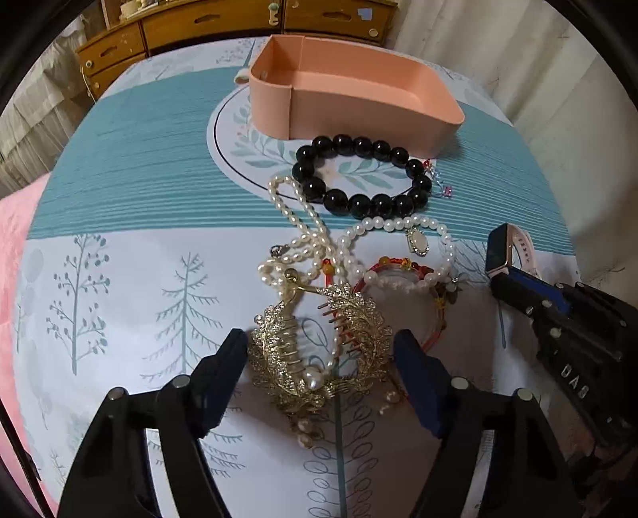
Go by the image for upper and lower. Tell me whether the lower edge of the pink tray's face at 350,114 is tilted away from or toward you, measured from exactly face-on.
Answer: away
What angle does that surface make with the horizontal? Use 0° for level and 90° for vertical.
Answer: 89°
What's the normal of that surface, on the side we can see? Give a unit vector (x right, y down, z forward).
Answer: x=-0.02, y=0.94, z=-0.34
